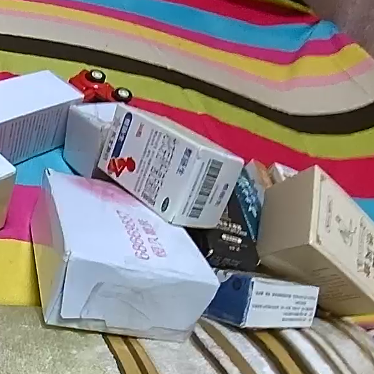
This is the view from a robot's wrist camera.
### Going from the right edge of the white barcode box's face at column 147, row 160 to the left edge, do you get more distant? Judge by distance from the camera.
yes

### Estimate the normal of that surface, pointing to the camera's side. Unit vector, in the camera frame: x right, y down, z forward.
[-0.56, -0.08, -0.82]

